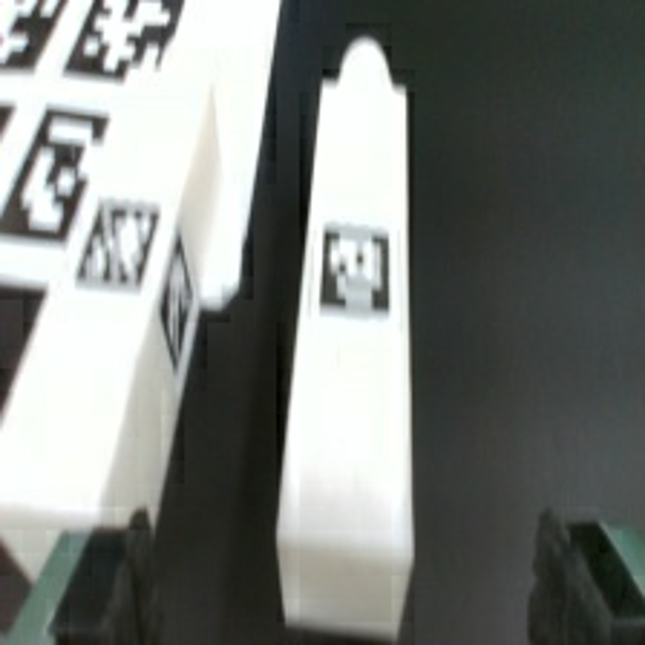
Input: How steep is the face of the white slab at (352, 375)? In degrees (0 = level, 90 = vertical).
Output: 3 degrees
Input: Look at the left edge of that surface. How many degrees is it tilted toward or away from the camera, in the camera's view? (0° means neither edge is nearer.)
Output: 4 degrees toward
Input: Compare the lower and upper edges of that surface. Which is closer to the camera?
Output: lower
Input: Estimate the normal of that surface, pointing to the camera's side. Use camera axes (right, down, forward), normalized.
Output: x=0.00, y=-0.66, z=-0.75
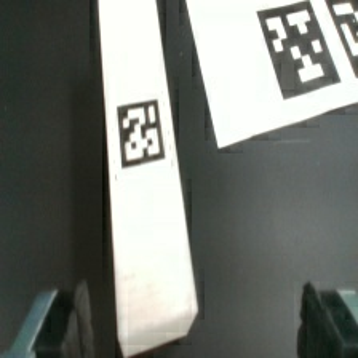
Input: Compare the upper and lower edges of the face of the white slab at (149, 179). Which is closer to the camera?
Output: lower
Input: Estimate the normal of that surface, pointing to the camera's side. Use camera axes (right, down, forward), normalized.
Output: x=0.10, y=-0.47, z=-0.88
